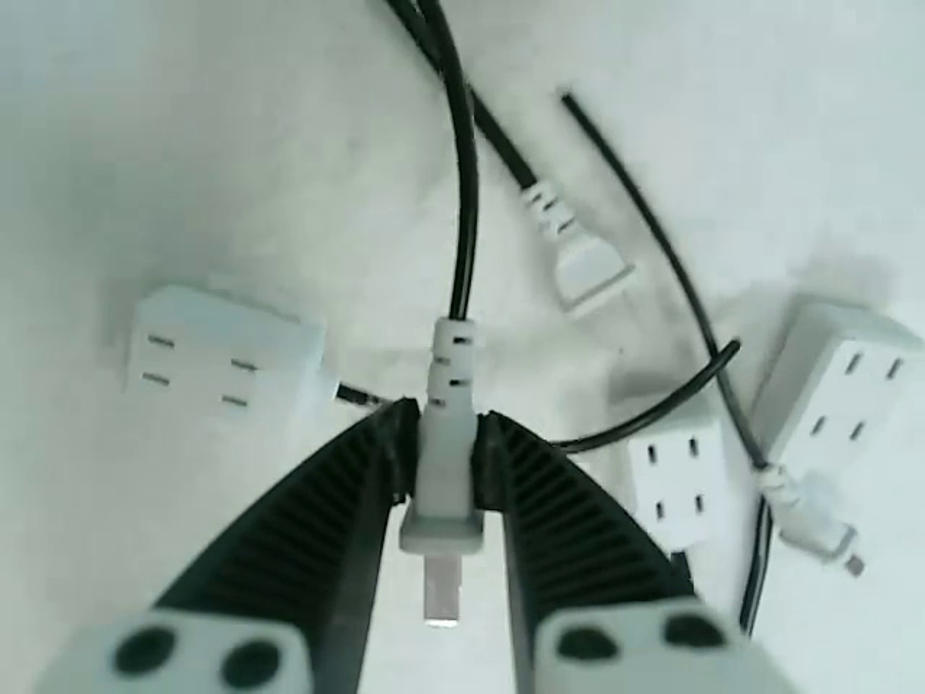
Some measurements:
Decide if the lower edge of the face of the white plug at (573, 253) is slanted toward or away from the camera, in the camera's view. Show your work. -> Normal (right, down, forward): x=0.05, y=0.37, z=-0.93
Result: Away
